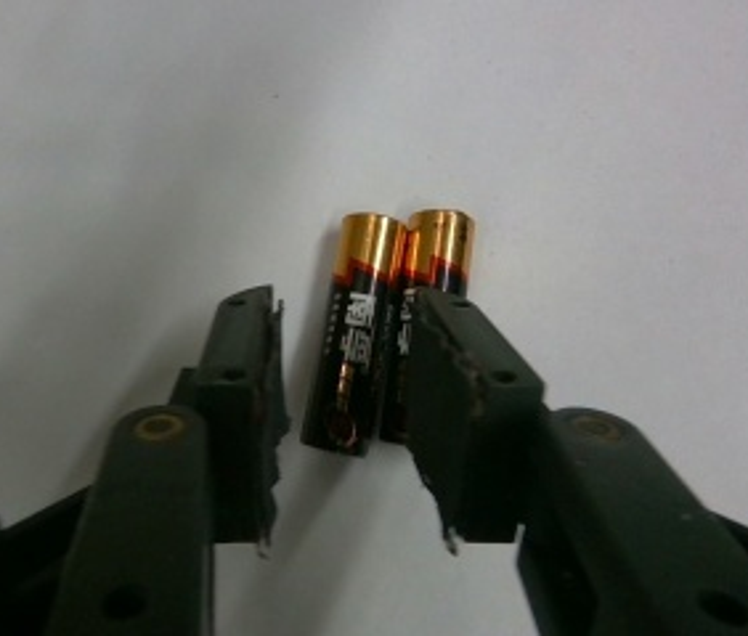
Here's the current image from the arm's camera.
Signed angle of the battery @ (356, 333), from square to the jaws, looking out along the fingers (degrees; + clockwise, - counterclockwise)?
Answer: 12
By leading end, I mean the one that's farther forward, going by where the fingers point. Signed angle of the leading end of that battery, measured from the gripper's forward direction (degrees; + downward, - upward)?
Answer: -66
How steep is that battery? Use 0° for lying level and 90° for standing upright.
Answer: 1°.
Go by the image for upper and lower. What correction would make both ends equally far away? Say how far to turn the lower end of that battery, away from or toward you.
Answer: Turn it away from me by 6°.
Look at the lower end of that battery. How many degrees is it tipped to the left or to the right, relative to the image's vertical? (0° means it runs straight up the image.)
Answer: To the left by 10°.
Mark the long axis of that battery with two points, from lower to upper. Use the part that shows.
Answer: (334, 452) and (377, 214)
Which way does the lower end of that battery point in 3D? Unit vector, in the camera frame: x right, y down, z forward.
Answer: [-0.17, 0.98, -0.14]
